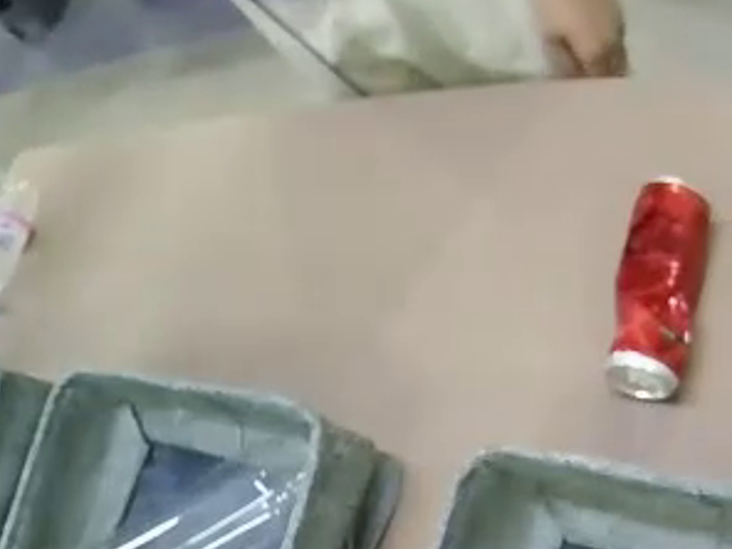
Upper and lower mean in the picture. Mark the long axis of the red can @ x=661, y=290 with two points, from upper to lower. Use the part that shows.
x=676, y=179 and x=640, y=400
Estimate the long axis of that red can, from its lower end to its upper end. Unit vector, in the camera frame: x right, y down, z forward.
(0.29, -0.89, 0.35)
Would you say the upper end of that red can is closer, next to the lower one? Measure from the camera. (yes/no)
no
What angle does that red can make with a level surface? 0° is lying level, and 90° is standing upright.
3°
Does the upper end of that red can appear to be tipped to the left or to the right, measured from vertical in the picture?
right
